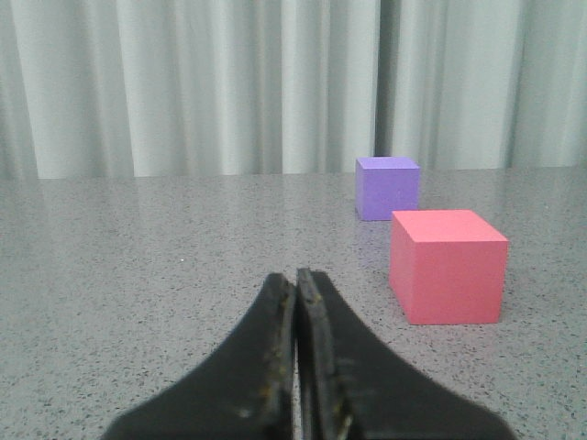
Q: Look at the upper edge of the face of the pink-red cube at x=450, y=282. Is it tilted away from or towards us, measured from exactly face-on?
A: Towards
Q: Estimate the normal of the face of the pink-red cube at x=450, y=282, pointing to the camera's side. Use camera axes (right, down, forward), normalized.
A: x=0.01, y=0.36, z=-0.93
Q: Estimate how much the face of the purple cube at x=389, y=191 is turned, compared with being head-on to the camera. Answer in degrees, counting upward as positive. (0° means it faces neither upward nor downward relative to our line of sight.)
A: -18
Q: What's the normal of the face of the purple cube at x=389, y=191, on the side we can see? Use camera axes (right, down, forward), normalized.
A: x=0.02, y=0.36, z=-0.93
